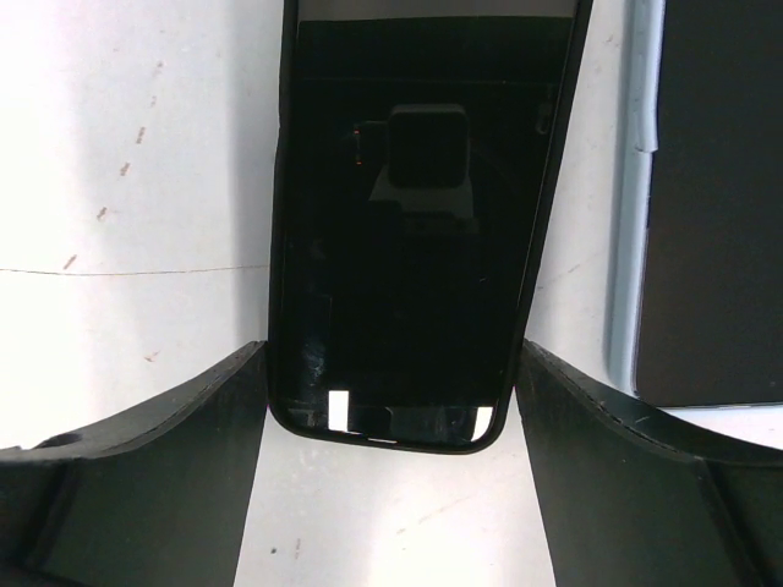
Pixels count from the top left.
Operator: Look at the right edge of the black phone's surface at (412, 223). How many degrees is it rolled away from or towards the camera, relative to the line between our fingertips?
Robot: 0°
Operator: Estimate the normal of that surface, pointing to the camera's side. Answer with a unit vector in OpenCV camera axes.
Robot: (-0.01, 0.27, -0.96)
